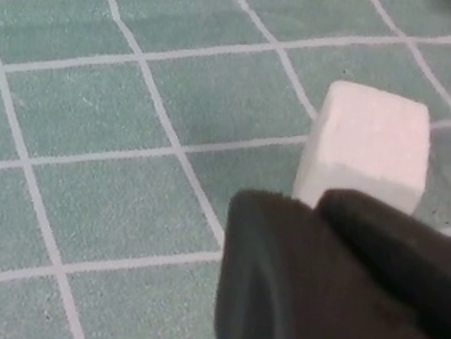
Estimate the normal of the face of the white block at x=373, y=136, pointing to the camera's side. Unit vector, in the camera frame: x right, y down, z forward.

(0.17, -0.65, -0.74)

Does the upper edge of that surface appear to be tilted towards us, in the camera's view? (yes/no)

No.

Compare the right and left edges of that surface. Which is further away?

Right.

